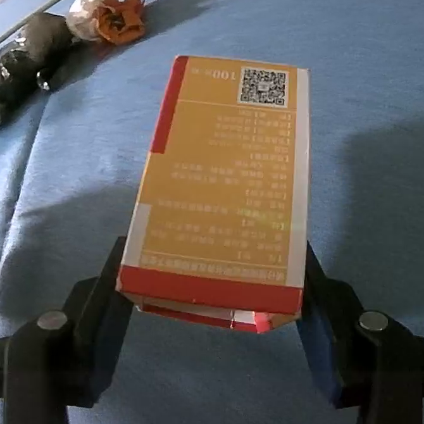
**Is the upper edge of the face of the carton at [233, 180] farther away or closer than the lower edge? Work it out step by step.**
Normal (right, down, forward): [-0.06, -0.40, -0.91]
Result: Farther away.

